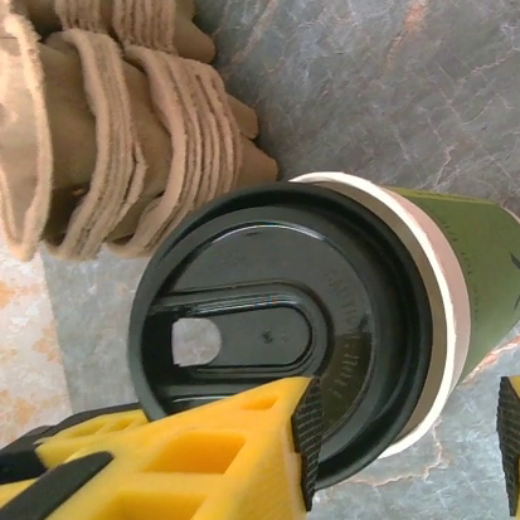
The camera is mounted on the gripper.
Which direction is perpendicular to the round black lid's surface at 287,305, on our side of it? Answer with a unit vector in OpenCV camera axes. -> [-0.57, 0.09, -0.81]
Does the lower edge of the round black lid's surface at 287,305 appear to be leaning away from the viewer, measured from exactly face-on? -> yep
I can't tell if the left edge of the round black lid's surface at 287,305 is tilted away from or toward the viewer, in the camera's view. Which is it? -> away from the viewer
